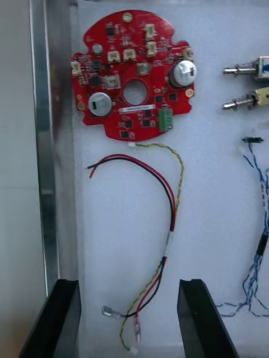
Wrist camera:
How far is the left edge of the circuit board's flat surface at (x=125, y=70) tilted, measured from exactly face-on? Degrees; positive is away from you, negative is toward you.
-3
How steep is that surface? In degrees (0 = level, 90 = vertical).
10 degrees.
